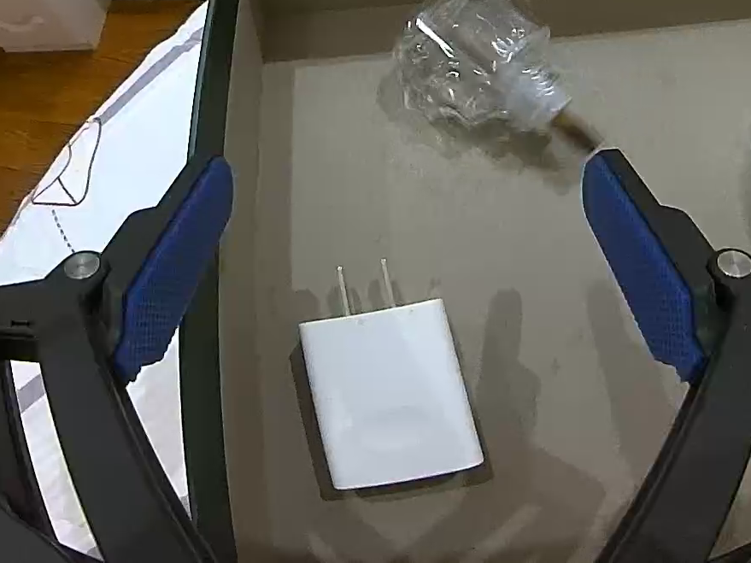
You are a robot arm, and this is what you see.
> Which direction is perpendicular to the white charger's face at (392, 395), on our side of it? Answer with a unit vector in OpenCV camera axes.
(-0.05, -0.11, -0.99)
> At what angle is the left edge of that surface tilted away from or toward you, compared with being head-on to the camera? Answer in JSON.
{"direction": "away", "degrees": 1}
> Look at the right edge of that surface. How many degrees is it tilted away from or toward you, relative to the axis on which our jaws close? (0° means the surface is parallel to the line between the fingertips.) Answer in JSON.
{"direction": "toward", "degrees": 1}
